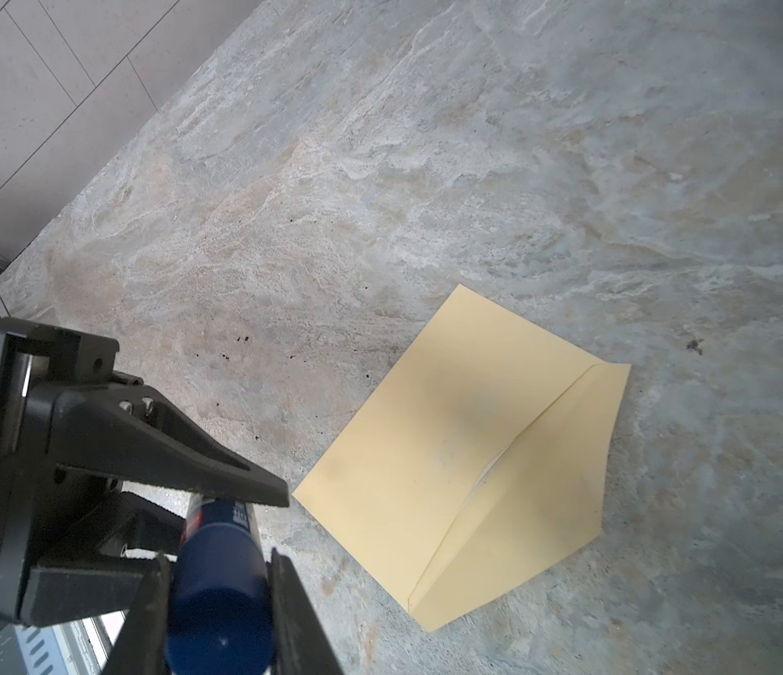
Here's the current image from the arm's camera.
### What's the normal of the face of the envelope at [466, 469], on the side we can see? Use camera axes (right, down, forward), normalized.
x=0.04, y=-0.37, z=-0.93

